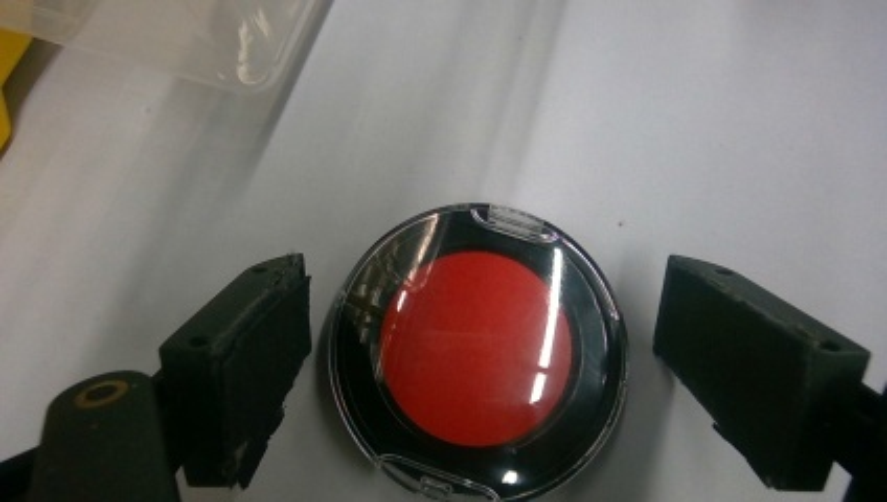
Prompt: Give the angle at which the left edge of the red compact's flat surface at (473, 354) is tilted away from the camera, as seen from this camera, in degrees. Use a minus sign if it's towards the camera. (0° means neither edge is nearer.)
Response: -4

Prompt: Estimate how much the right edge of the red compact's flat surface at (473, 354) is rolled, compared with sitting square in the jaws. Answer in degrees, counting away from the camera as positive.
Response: 1

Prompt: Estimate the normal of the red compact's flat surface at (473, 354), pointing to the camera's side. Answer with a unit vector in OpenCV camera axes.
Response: x=0.01, y=-0.26, z=-0.97

